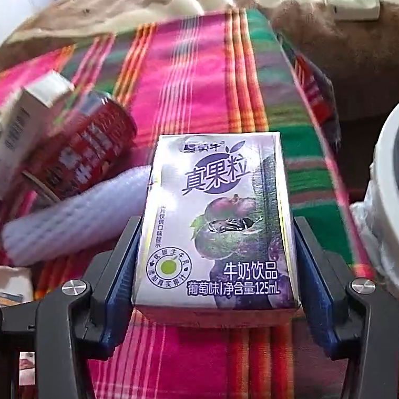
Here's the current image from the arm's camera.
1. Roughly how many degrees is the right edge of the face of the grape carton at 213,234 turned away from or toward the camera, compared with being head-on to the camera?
Toward by 4 deg
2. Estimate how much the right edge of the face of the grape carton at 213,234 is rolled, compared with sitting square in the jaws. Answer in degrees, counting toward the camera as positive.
4
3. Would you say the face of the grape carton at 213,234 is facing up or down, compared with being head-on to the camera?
Up
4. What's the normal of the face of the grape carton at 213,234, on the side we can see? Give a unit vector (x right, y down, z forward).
[-0.10, -0.52, -0.85]
